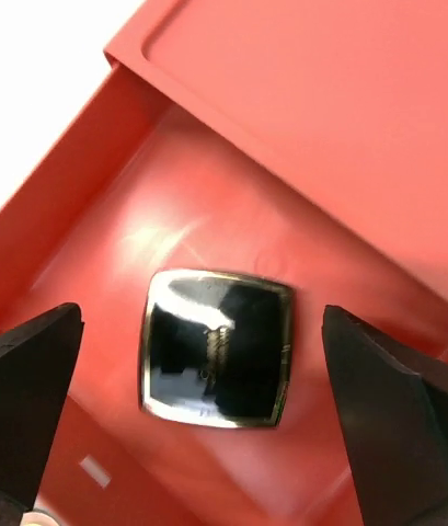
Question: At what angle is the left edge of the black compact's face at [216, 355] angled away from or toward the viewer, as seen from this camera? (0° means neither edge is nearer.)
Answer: Away by 6°.

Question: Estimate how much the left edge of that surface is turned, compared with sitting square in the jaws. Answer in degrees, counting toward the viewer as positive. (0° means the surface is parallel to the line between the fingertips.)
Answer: -5

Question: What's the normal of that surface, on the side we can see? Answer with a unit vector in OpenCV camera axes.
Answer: (-0.08, -0.06, -0.99)

